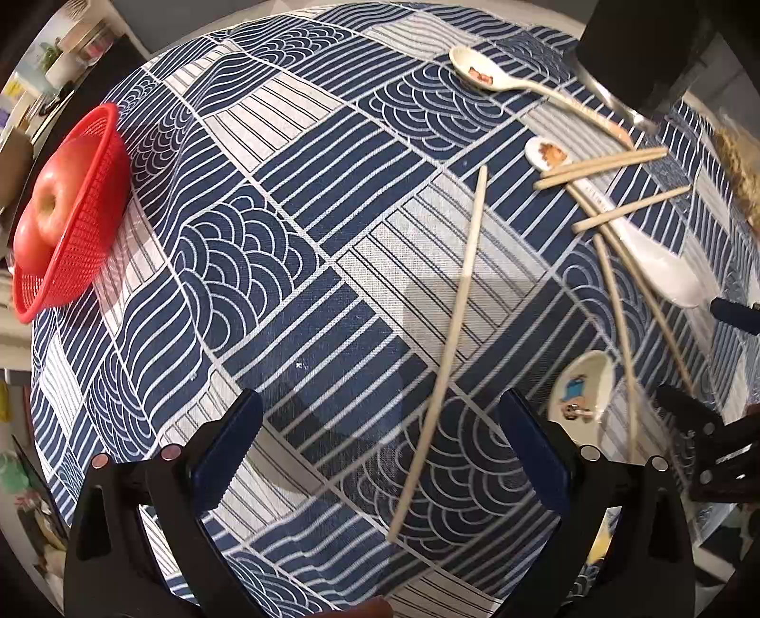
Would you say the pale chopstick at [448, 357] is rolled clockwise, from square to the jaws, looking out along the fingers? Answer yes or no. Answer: Yes
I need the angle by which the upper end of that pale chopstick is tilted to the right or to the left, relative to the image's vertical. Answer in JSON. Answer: {"direction": "right", "degrees": 14}
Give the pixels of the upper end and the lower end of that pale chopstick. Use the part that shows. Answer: [483, 165] and [389, 541]
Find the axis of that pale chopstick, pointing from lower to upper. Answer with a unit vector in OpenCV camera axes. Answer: (0.25, -0.96, 0.11)
